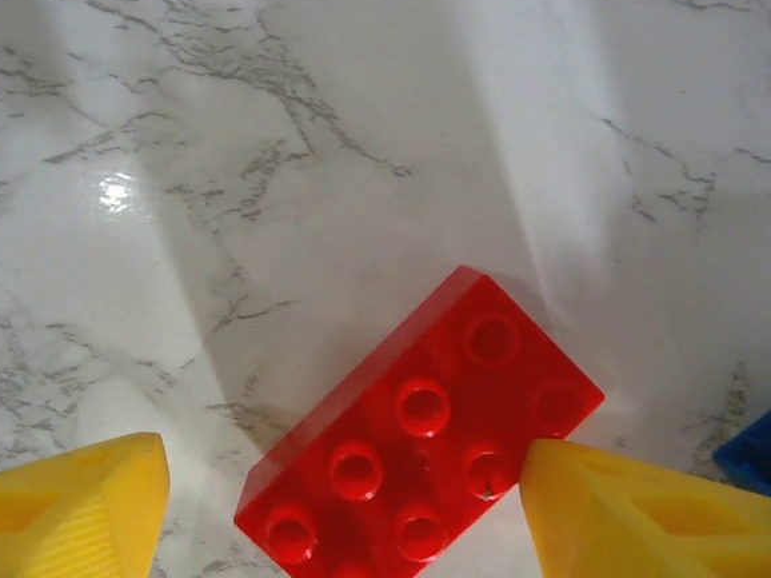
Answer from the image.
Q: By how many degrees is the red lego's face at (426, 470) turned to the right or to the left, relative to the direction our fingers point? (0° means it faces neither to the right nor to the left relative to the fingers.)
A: To the left by 3°.
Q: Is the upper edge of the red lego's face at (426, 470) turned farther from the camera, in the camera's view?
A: No.
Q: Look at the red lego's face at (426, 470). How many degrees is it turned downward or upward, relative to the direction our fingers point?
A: Upward by 23°.
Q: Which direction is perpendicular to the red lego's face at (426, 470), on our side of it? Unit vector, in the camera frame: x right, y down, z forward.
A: (0.01, 0.08, -1.00)
